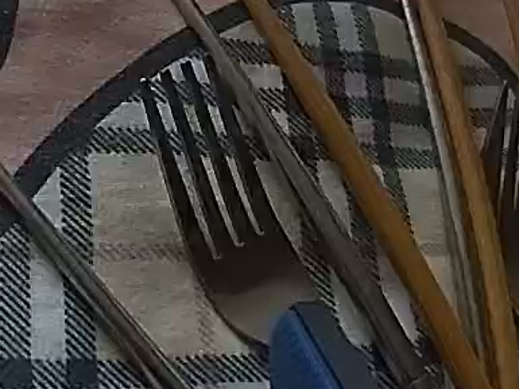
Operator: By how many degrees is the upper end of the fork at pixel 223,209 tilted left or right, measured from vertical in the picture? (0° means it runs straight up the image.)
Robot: Left by 23°
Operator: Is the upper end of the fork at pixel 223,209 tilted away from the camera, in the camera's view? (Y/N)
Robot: Y
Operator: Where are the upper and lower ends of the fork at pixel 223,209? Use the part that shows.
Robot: 162,72 and 281,348
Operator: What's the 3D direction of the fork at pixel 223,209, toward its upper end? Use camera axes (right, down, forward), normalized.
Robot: (-0.40, -0.88, 0.24)
